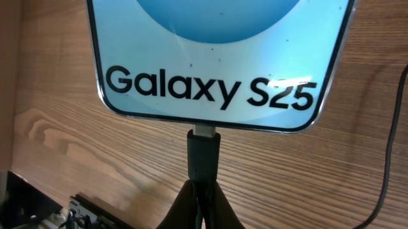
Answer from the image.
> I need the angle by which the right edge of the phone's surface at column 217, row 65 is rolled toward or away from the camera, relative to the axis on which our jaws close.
toward the camera by 7 deg
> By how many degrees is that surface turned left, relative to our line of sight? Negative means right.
3
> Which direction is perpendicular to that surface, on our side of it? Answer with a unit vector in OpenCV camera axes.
x=-0.11, y=0.34, z=-0.93
